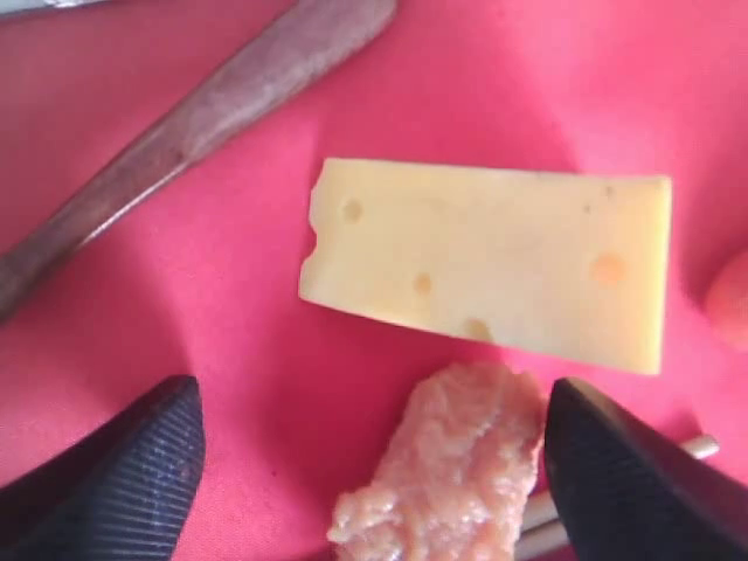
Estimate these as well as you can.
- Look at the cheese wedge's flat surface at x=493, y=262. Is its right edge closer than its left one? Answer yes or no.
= Yes.
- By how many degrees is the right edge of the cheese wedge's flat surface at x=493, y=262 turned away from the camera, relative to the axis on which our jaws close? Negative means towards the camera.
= -32
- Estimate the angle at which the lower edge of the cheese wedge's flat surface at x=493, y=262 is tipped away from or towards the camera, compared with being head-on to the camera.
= Towards the camera by 4°.
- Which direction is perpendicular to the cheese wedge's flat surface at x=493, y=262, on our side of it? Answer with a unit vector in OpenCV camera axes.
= [-0.51, -0.04, -0.86]
